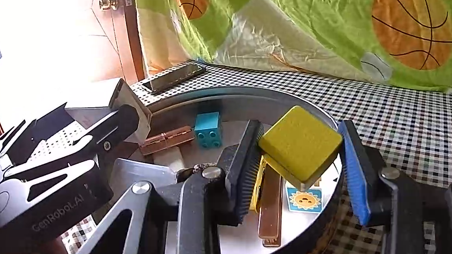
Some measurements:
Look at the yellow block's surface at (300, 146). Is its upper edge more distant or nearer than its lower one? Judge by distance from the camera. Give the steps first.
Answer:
Normal (right, down, forward): [-0.27, -0.40, -0.87]
Result: more distant
